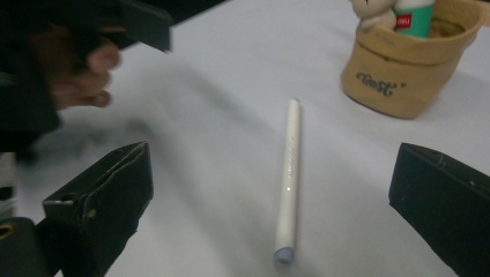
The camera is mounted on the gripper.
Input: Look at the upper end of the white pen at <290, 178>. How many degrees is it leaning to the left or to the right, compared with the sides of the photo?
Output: right by 5 deg
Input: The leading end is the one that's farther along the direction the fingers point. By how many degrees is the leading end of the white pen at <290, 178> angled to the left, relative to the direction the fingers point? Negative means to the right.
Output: -12
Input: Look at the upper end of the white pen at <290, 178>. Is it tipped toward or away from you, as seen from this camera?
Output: away
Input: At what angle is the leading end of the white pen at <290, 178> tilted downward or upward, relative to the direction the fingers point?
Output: up by 34 deg
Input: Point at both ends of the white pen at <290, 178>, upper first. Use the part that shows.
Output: <296, 99> and <283, 263>
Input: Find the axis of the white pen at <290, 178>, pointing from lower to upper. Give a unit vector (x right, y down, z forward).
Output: (0.18, -0.77, 0.61)
